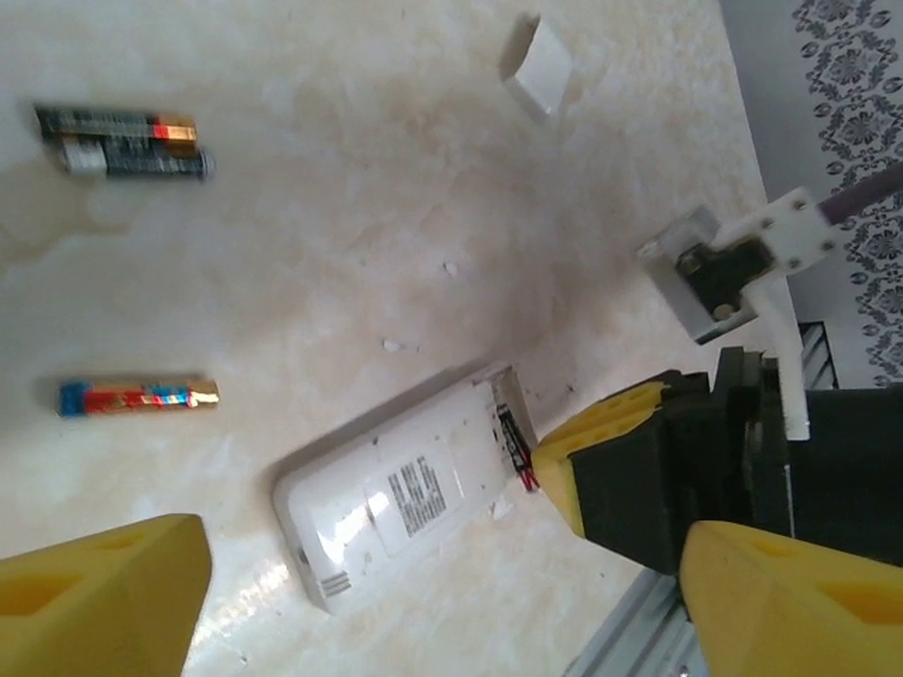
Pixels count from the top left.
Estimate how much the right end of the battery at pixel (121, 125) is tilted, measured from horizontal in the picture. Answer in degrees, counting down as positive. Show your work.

Ends: right (196, 130); left (36, 118)
Result: 4

